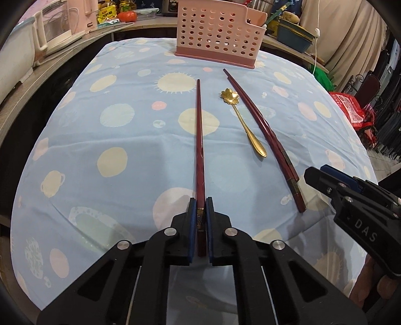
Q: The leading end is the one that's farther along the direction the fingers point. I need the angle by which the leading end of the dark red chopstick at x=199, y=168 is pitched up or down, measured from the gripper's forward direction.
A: 43 degrees up
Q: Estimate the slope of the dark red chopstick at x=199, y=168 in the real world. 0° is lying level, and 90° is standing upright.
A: 1 degree
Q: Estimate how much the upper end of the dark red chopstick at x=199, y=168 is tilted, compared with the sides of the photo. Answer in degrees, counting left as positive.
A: 1
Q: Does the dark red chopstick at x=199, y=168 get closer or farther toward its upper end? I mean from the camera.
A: farther
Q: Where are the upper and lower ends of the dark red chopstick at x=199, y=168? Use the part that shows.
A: x=198, y=79 and x=201, y=256
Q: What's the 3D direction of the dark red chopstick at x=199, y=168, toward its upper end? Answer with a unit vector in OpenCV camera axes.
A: [-0.02, -0.85, 0.52]
